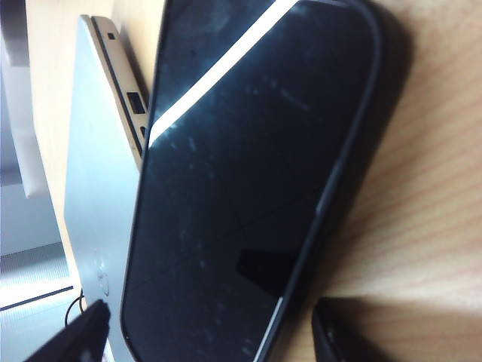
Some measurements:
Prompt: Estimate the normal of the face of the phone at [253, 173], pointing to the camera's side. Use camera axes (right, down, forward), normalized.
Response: (-0.75, 0.14, -0.65)

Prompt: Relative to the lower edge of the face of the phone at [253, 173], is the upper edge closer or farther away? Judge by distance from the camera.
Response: Closer.

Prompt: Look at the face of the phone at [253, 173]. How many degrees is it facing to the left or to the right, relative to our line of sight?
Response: Left by 47 deg.

